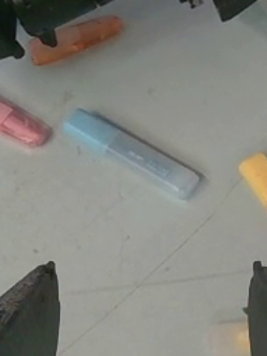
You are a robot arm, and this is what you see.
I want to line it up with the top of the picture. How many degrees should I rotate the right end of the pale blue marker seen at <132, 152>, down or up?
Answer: Turn it up by 30 degrees.
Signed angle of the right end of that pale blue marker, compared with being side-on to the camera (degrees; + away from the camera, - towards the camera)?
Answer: -21
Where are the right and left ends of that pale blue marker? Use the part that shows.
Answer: <195, 188> and <68, 116>
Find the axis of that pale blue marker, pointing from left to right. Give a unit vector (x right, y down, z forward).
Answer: x=0.81, y=0.48, z=-0.33
